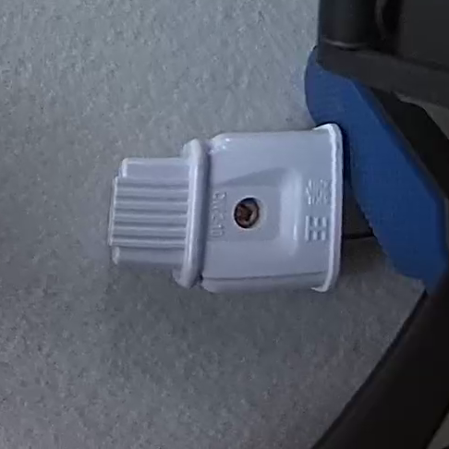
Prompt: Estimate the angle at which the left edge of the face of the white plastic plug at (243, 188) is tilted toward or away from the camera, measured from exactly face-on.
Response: 5 degrees toward.

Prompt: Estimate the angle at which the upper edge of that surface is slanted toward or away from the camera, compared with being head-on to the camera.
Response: 3 degrees away.

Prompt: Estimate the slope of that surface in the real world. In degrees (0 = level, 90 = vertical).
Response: 12 degrees.

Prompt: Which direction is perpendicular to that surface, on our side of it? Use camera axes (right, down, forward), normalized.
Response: (0.06, 0.01, -1.00)

